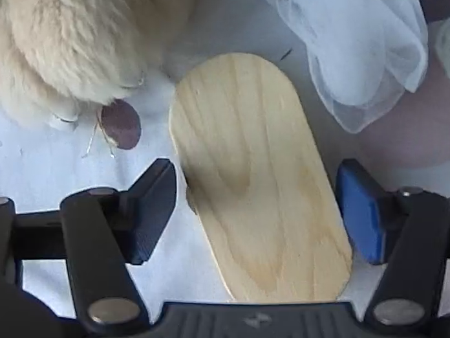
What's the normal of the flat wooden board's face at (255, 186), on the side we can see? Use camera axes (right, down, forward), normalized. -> x=-0.11, y=0.05, z=-0.99
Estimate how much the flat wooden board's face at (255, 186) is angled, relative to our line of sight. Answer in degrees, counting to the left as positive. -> 3
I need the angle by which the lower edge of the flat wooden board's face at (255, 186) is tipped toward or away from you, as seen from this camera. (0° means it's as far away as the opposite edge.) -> Away from me by 5°.
